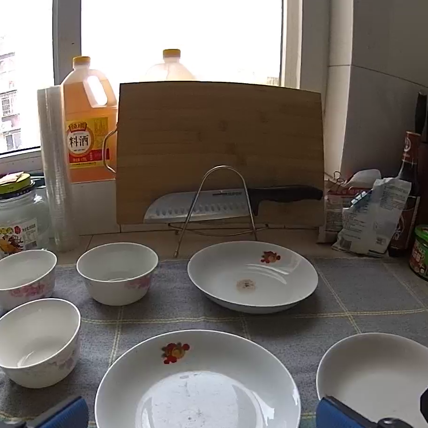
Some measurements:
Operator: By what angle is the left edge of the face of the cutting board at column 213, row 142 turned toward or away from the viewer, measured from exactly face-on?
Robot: Toward the viewer by 6 degrees.
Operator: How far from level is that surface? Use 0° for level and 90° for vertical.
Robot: 68 degrees.
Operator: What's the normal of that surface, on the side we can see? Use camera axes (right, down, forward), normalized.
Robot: (0.10, -0.05, -0.99)
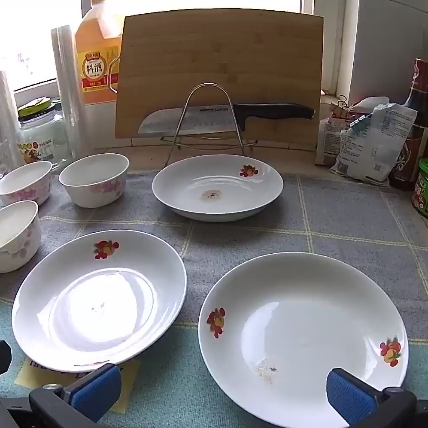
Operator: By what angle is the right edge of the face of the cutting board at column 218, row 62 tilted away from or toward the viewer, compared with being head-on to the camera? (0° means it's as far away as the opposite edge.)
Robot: Toward the viewer by 7 degrees.
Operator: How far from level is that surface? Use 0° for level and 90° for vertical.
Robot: 67 degrees.
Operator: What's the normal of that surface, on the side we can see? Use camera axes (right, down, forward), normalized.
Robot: (-0.14, 0.17, -0.98)
